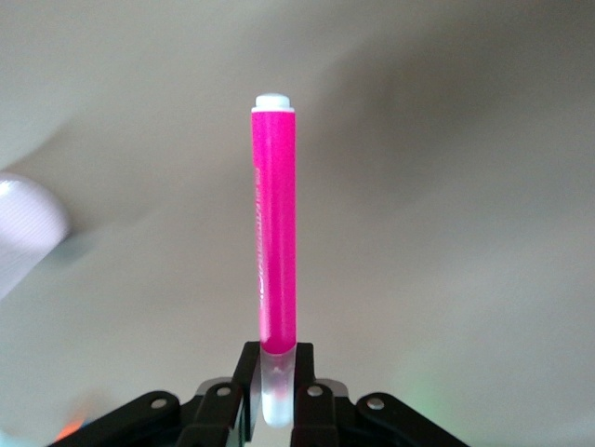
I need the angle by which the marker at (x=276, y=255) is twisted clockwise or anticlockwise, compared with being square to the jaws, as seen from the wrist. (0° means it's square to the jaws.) clockwise by 2 degrees
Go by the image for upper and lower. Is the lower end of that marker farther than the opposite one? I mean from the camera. yes
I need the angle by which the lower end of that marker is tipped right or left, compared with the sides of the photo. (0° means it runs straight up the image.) 0 degrees
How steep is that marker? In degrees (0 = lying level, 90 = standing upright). 19 degrees
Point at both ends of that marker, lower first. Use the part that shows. (x=278, y=426) and (x=275, y=94)
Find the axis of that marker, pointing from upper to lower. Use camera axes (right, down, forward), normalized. [-0.01, 0.95, 0.31]
